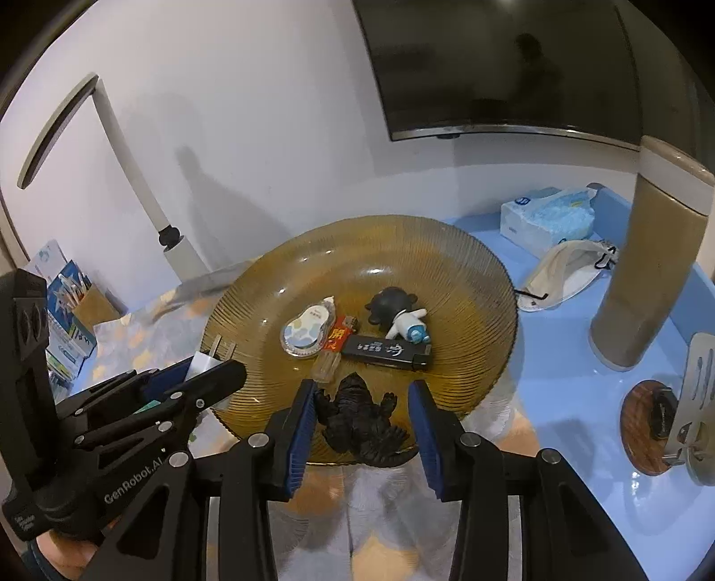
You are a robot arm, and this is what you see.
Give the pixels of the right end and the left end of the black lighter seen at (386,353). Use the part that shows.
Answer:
(431,361) and (341,344)
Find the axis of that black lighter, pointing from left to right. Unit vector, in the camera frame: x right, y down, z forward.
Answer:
(0.90, 0.08, -0.44)
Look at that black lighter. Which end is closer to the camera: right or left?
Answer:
right
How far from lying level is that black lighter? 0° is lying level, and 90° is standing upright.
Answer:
0 degrees
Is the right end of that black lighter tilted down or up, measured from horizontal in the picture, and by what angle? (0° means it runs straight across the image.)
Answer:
down by 10 degrees
